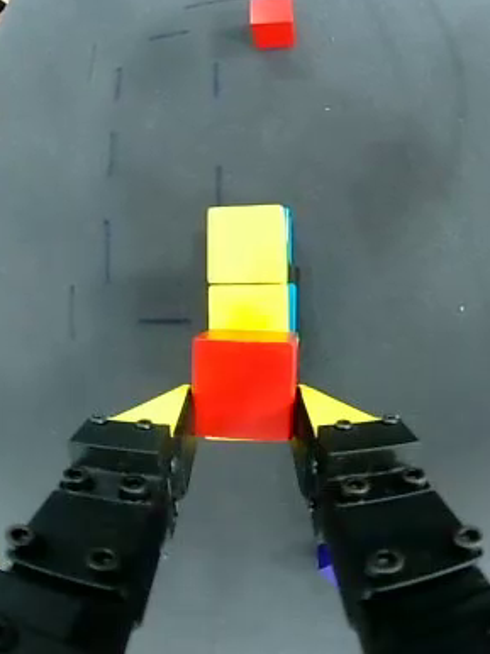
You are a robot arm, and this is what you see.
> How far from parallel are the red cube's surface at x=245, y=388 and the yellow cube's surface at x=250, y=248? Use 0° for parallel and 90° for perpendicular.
3 degrees.
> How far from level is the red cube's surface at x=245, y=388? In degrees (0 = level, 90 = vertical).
4 degrees.
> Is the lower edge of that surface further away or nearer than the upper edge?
Further away.
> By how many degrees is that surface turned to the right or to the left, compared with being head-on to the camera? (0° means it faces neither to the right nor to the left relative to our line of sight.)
Left by 6 degrees.
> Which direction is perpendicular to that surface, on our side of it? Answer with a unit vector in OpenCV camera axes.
[-0.10, 0.13, -0.99]
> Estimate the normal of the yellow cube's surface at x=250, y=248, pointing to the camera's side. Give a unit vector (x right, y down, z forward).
[-0.13, 0.09, -0.99]
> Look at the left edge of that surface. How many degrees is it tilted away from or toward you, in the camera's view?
Away by 7 degrees.
